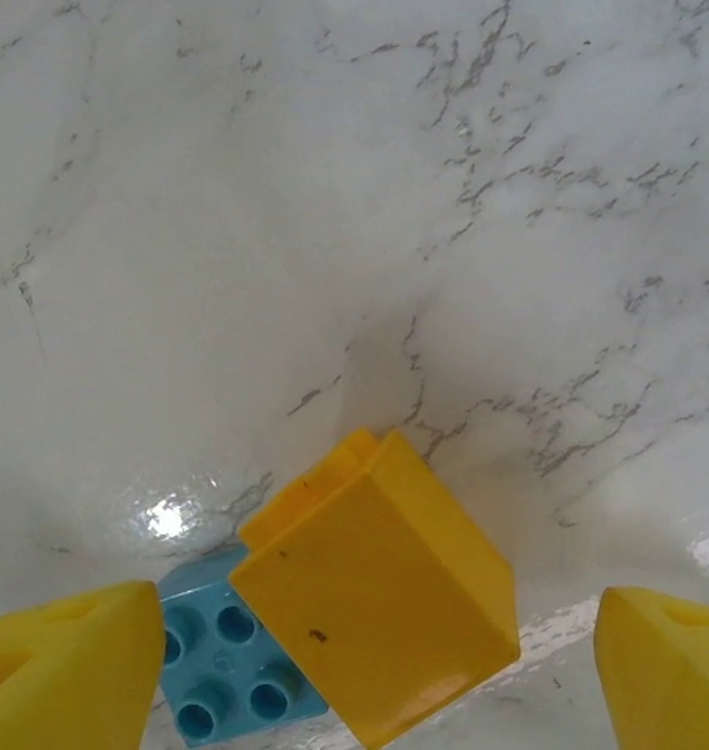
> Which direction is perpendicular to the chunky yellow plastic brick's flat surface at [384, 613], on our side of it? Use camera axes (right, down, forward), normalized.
(-0.18, 0.14, -0.97)
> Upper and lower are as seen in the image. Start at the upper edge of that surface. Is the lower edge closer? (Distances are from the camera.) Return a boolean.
False
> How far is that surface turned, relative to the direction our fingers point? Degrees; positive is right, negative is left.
-8
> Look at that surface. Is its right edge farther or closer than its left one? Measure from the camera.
Closer
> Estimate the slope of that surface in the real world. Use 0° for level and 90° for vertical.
2°
